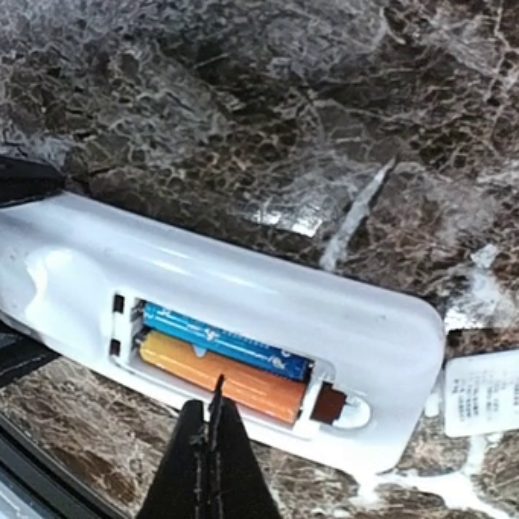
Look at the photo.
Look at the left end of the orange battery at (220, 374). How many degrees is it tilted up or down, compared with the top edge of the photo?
22 degrees up.
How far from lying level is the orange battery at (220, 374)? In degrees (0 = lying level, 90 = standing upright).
2 degrees.
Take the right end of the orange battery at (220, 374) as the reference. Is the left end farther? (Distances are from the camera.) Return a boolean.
True
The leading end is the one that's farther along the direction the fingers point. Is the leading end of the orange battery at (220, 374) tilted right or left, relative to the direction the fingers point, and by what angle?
63 degrees left.
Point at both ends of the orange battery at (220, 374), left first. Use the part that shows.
(140, 341) and (300, 404)
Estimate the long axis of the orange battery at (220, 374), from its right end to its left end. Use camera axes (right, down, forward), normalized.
x=-0.92, y=-0.30, z=0.26
